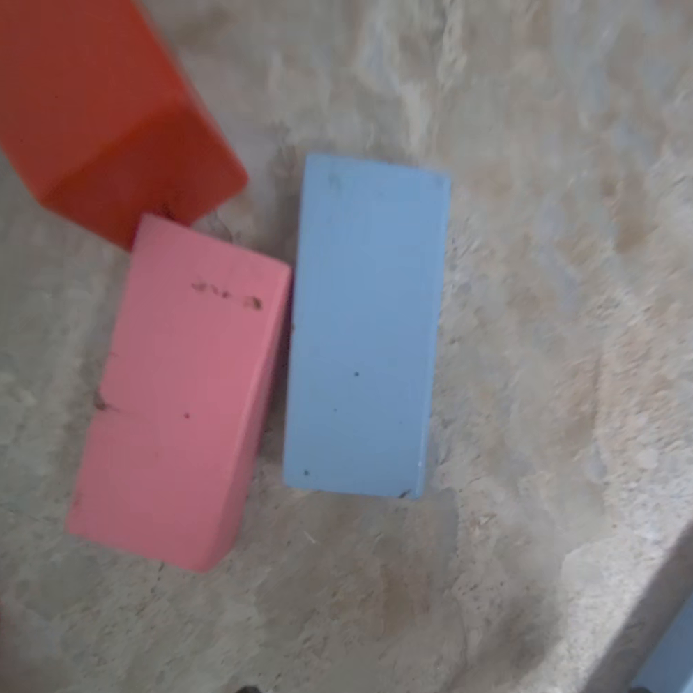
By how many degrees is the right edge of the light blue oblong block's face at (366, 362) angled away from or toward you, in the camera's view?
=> toward by 7°
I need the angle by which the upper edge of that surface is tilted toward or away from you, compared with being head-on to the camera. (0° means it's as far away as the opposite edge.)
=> away by 3°
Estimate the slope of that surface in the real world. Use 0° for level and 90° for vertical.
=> 1°
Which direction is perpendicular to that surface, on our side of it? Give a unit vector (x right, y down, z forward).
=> x=-0.15, y=-0.07, z=-0.99
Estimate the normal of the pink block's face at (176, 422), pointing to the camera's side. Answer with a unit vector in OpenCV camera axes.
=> x=-0.13, y=-0.08, z=-0.99
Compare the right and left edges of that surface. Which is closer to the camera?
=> right
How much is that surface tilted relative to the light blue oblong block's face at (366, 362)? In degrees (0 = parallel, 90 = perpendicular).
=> 1°
